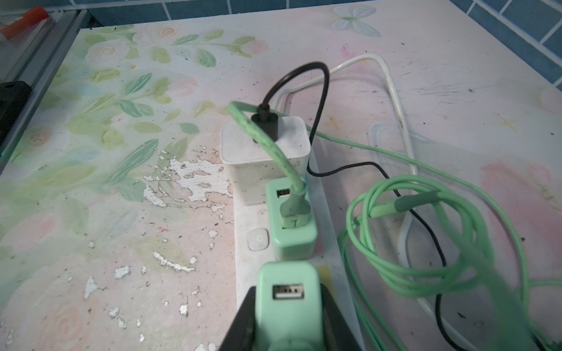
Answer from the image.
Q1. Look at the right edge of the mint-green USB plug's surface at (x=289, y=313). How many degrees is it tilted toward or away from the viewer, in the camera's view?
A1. Away by 2°

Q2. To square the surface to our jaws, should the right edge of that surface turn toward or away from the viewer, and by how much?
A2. Turn it toward the viewer by 1°

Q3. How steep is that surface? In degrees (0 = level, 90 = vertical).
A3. 1°

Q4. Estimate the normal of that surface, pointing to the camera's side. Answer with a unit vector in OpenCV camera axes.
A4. (0.00, -0.50, -0.87)

